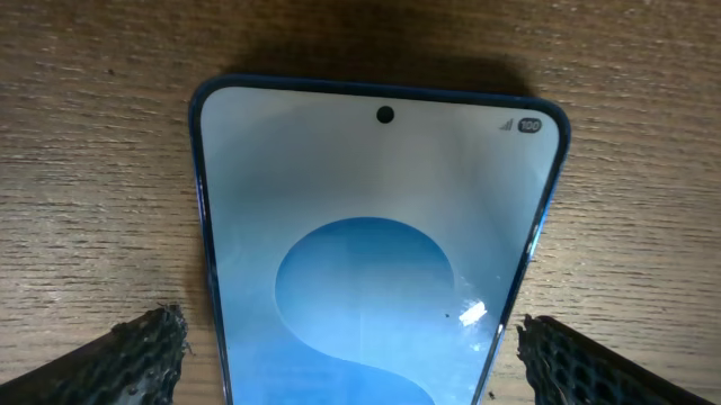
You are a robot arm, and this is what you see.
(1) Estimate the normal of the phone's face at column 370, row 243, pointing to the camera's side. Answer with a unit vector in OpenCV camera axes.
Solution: (0.01, 0.44, -0.90)
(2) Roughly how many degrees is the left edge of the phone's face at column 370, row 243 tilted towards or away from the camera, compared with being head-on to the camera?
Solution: 3° towards.
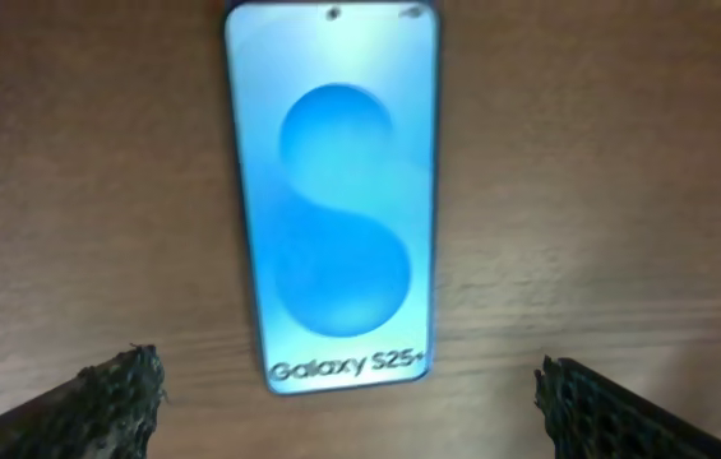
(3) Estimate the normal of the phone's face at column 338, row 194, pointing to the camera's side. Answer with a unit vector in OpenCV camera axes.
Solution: (0.14, 0.31, -0.94)
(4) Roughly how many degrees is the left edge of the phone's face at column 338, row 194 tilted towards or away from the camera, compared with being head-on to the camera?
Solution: 5° towards.
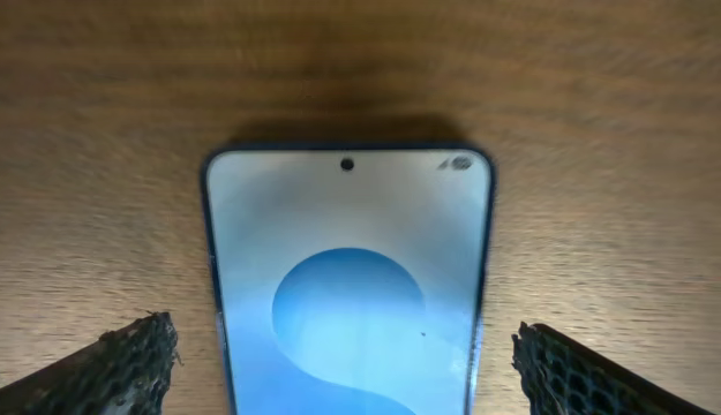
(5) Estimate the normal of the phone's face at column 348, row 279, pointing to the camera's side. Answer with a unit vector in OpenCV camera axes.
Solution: (0.01, 0.29, -0.96)
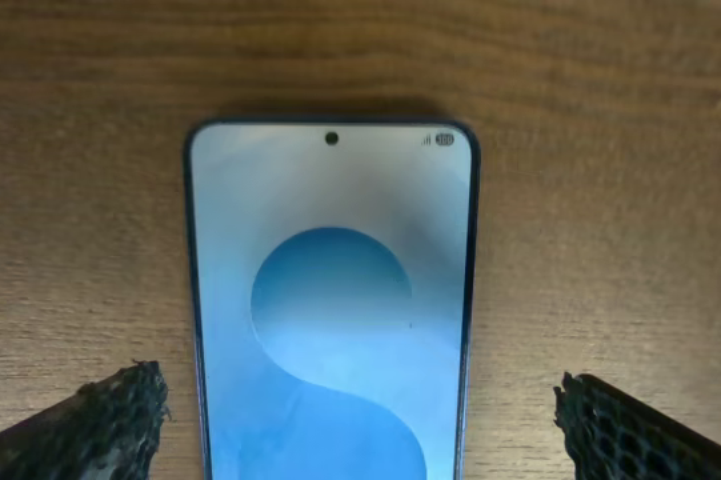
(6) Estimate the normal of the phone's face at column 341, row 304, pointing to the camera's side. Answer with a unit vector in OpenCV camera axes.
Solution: (0.00, 0.18, -0.98)
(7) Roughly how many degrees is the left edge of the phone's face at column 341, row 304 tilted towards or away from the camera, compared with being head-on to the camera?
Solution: 3° away.
